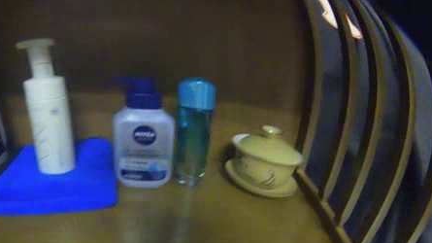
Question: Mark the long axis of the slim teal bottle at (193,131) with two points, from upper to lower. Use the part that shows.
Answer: (195,77) and (187,186)

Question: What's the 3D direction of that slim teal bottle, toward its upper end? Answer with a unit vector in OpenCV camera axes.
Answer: x=0.14, y=-0.93, z=-0.33

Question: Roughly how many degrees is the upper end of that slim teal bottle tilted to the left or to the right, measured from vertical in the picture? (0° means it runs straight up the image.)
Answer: 4 degrees to the right.

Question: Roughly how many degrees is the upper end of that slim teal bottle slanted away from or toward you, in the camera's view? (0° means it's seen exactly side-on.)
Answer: 23 degrees toward me.

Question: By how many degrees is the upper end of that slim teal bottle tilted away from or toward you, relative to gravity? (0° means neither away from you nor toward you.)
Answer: 1 degree toward me.

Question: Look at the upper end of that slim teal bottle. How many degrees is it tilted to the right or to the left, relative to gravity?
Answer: 1 degree to the left.

